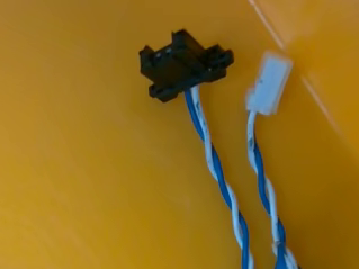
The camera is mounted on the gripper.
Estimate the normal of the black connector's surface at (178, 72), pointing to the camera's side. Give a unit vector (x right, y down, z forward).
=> [0.08, 0.85, -0.51]
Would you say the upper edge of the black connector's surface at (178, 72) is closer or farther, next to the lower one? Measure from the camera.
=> closer
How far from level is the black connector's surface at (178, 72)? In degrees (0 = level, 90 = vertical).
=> 71 deg
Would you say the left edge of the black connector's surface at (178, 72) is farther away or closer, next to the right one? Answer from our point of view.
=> closer
